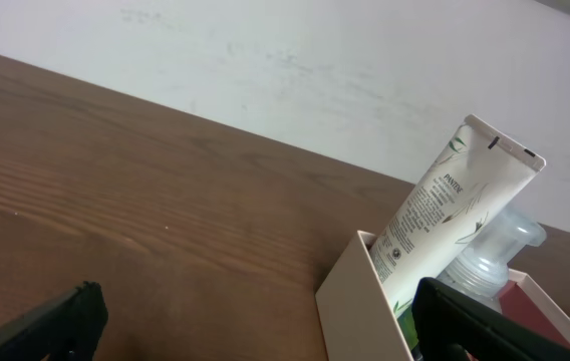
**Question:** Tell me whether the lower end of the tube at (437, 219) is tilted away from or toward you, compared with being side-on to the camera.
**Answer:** Away.

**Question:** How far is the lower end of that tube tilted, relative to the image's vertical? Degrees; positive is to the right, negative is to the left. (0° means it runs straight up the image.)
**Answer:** -39

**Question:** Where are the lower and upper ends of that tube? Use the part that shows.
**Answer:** (373, 297) and (508, 131)

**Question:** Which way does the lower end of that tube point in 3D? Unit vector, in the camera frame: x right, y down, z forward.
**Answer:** [-0.46, 0.82, 0.32]

